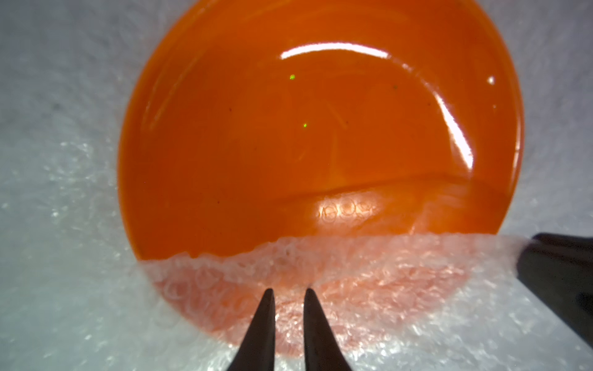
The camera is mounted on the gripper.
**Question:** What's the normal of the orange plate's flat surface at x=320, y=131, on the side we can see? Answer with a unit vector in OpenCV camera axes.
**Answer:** x=0.11, y=0.30, z=-0.95

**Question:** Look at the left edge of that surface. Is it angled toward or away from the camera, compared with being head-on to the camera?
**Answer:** Toward the camera

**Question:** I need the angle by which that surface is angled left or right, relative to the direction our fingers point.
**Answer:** 5° right

